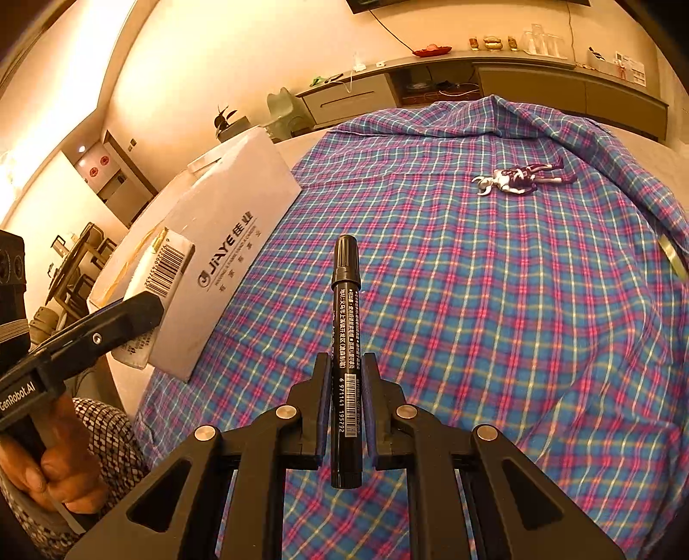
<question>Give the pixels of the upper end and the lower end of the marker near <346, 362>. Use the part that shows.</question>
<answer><343, 234> and <349, 489></answer>
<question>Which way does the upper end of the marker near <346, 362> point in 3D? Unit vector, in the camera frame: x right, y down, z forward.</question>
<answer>x=-0.02, y=-0.83, z=0.55</answer>
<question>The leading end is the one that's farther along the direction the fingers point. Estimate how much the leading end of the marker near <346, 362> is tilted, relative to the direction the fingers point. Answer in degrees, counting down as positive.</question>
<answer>-44</answer>
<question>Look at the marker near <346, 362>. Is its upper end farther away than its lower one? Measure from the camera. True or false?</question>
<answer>True.</answer>
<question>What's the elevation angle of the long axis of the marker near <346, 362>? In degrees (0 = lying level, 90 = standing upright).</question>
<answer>6 deg.</answer>
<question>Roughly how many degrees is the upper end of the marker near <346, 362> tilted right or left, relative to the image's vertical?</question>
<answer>1 deg left.</answer>
